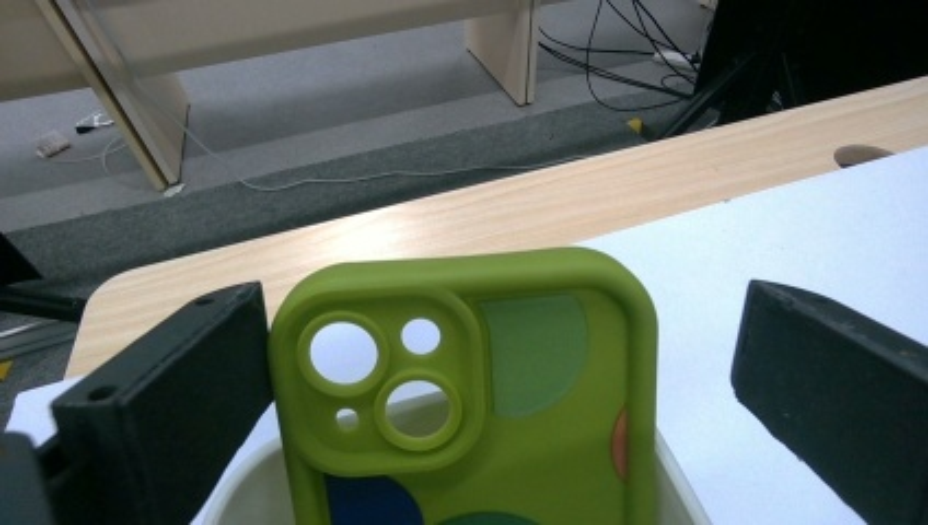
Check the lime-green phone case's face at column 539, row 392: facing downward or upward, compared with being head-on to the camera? down
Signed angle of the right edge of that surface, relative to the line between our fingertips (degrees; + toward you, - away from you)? -4
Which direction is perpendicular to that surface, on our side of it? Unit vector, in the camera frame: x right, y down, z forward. [0.06, 0.19, -0.98]
